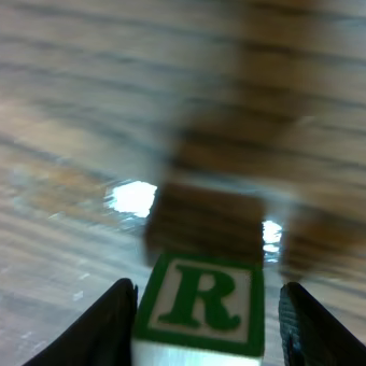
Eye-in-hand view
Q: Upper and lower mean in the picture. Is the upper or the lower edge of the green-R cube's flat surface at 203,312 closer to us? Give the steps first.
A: Normal (right, down, forward): x=-0.01, y=-0.82, z=-0.57
Result: lower
